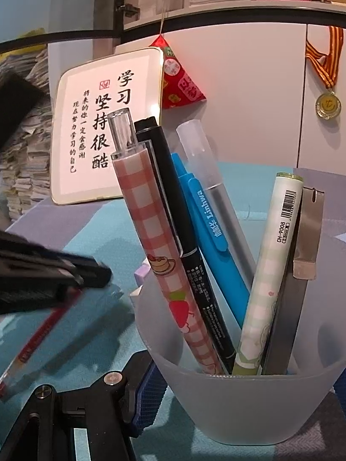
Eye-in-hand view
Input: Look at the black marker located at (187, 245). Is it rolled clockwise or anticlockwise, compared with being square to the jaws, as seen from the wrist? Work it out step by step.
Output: Ends: lower (234, 371); upper (151, 116)
Axis, upper to lower (right, down, forward): [0.31, 0.93, 0.17]
Fingers: [0.29, -0.15, 0.95]
Result: Anticlockwise.
